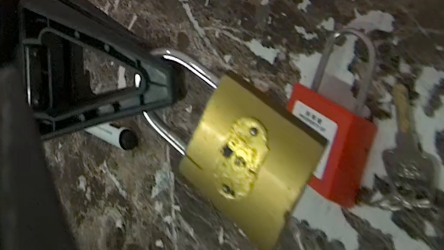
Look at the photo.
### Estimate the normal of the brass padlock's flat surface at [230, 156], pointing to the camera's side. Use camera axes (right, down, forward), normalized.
(-0.57, -0.01, -0.82)

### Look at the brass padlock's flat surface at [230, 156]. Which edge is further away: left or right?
Left

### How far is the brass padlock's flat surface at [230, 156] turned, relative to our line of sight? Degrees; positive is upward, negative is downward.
-2

